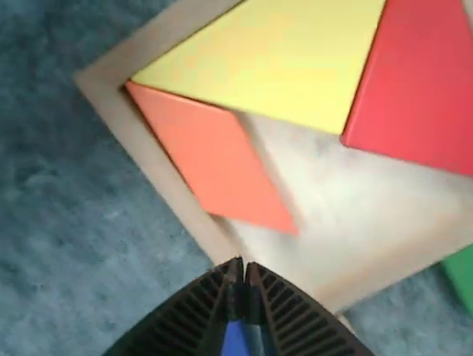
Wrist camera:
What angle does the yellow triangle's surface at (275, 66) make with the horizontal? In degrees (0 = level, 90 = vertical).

1°

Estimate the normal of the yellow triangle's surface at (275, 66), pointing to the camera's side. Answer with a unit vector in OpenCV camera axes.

[-0.07, 0.28, -0.96]

